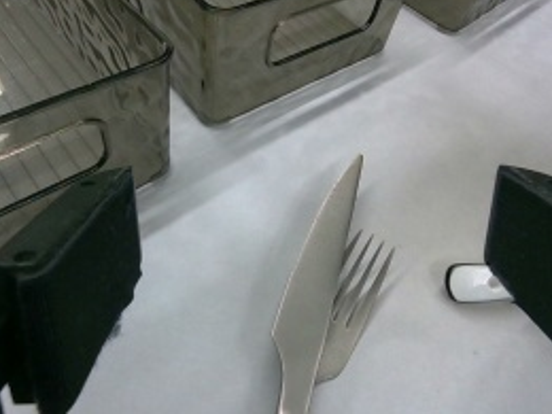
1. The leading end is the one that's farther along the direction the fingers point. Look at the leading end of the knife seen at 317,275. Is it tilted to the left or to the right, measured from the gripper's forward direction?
right
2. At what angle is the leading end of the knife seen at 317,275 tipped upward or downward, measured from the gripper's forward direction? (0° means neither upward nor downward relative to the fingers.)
39° up
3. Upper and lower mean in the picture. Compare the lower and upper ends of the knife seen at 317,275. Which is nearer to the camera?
lower
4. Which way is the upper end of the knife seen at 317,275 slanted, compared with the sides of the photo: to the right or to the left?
right
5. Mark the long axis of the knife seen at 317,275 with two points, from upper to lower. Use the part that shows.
351,153 and 278,412
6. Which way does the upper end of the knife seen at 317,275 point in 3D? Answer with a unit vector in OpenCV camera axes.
[0.31, -0.84, 0.44]
